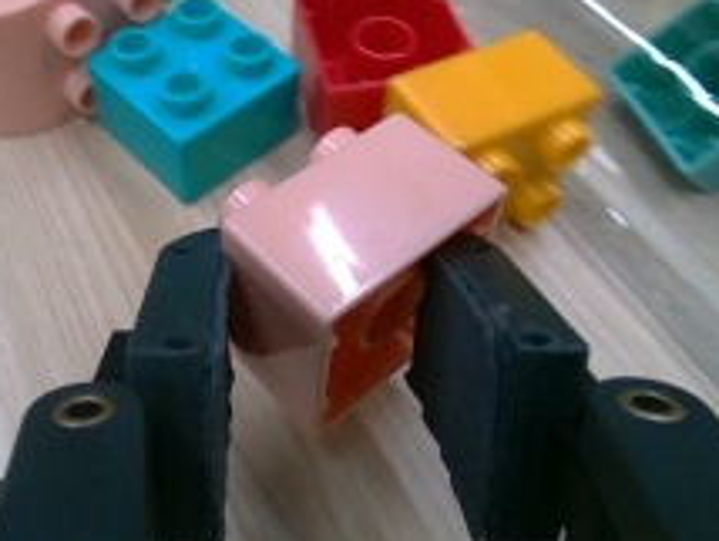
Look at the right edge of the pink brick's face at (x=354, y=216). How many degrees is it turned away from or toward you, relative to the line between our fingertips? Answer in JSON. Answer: {"direction": "toward", "degrees": 2}
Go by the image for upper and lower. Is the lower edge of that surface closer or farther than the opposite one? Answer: closer
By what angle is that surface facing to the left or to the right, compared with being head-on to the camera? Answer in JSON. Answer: {"direction": "right", "degrees": 5}
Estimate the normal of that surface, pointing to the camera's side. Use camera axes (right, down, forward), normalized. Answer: (0.07, -0.56, -0.82)
